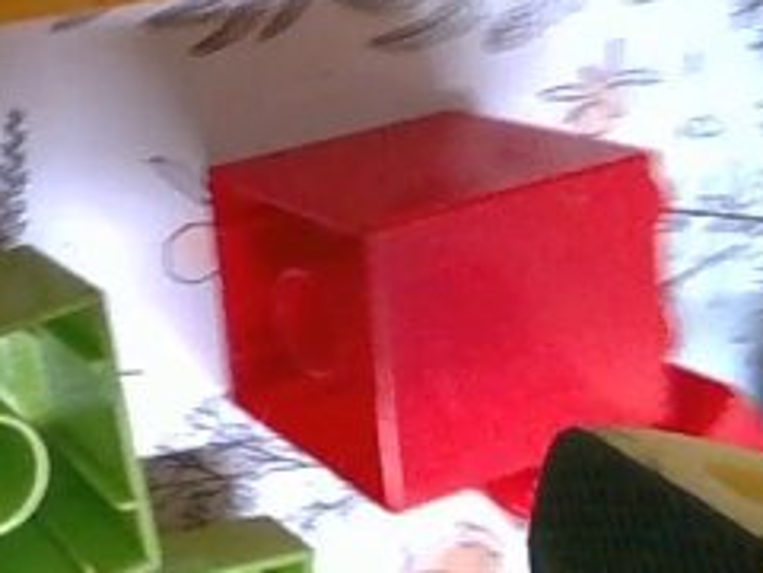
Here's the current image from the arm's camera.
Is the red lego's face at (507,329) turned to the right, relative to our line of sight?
Yep
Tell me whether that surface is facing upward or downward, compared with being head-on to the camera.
Down
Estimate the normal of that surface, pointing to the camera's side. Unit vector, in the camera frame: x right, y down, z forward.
x=0.60, y=0.26, z=-0.76
